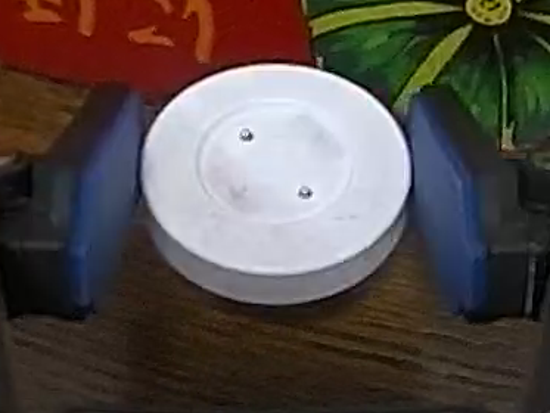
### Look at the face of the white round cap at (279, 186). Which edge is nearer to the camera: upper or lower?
The lower edge

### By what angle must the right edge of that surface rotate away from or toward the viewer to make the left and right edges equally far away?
Turn it away from the viewer by 1°

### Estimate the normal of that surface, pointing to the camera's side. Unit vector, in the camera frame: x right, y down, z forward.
(-0.02, -0.54, -0.84)

